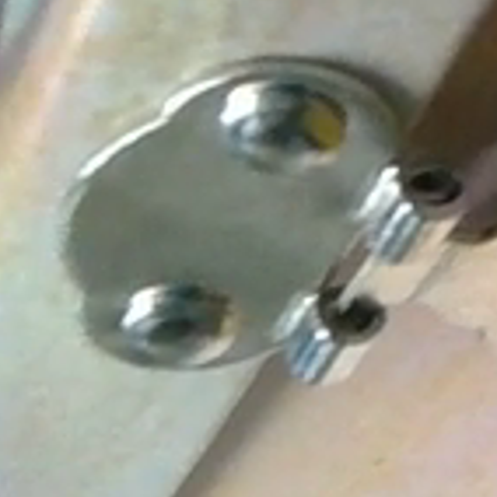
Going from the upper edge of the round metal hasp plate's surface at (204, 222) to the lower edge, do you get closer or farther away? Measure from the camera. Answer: Farther away
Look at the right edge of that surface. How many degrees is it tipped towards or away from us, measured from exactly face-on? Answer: 1° towards
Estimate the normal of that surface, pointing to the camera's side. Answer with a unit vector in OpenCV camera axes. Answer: (0.01, 0.76, -0.65)
